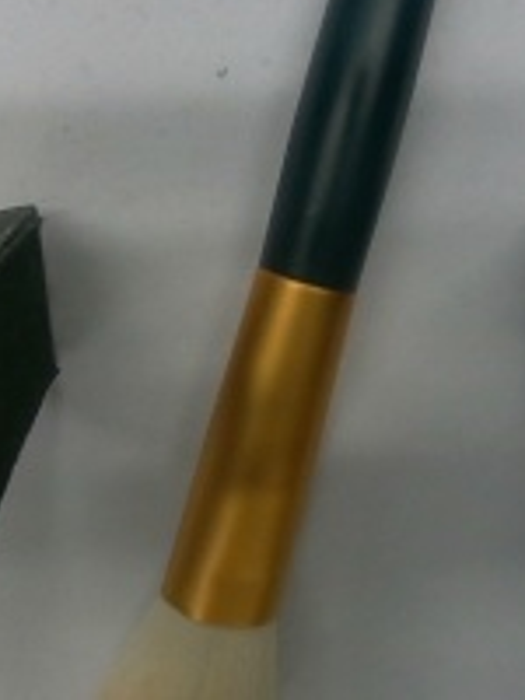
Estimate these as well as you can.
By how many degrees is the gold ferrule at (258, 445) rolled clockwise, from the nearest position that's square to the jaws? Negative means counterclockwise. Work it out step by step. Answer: Ends: upper (301, 280); lower (212, 624)
Axis, lower to upper (right, down, forward): [0.24, -0.94, -0.24]
Fingers: [-0.02, -0.39, 0.92]
Result: 13
